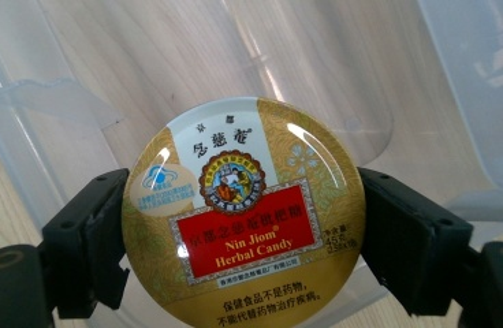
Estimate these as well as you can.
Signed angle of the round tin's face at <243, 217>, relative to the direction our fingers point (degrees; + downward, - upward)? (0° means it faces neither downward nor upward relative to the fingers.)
-14
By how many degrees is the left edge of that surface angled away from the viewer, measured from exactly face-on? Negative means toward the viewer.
-7
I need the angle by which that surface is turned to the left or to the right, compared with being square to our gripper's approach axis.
1 degree to the right
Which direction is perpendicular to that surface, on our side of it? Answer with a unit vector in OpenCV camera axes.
(0.15, 0.05, -0.99)
